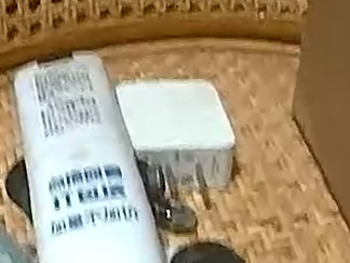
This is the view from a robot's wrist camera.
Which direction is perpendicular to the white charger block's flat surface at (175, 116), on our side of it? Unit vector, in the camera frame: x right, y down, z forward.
(0.06, -0.80, -0.60)
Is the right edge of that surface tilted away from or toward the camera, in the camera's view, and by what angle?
away from the camera by 6°
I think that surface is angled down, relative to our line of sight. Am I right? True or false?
false
